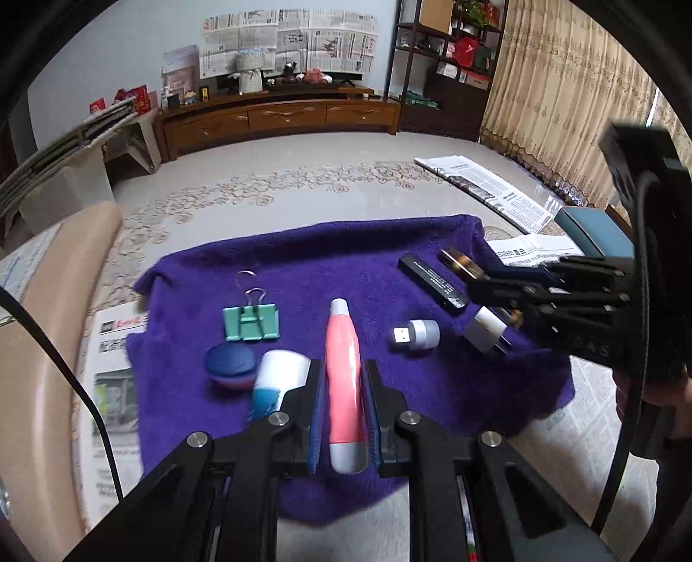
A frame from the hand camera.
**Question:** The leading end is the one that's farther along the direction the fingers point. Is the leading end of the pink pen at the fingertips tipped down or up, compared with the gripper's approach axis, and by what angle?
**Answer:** Up by 42°.

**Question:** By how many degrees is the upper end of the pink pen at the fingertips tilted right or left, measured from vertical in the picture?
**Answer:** Left by 3°.

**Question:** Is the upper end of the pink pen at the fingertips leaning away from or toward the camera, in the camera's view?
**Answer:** Away.

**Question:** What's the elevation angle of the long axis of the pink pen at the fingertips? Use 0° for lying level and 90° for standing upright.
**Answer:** 6°.

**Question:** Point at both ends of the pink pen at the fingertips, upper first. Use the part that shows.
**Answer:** (339, 298) and (350, 473)

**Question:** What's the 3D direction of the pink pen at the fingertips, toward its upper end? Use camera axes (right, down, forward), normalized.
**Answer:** x=-0.06, y=-0.80, z=0.60

